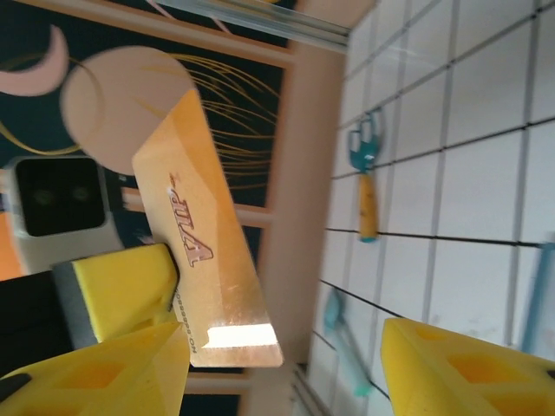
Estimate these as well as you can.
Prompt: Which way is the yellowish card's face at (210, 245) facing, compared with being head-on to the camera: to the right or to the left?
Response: to the left

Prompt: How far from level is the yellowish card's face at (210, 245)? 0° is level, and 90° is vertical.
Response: 35 degrees

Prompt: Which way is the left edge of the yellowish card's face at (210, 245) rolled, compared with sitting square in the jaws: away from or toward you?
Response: away from me

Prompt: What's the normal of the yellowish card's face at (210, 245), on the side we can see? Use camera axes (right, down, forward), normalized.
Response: [-0.70, 0.14, -0.70]

